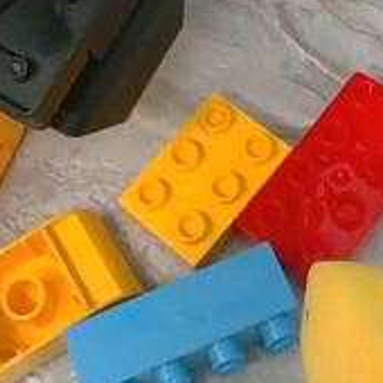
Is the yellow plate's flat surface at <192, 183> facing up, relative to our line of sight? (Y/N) Y
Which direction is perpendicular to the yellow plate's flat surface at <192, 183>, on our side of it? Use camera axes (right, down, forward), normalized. x=-0.10, y=-0.30, z=-0.95
